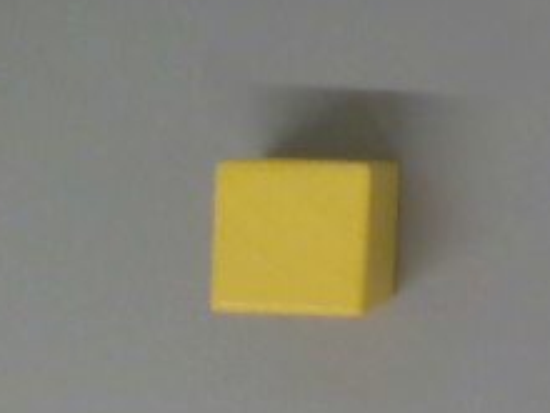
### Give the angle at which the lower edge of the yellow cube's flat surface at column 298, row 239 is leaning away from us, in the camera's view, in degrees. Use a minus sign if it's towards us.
2

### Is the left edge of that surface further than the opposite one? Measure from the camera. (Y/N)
Y

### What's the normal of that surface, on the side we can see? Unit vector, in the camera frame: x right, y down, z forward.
x=-0.21, y=0.02, z=-0.98

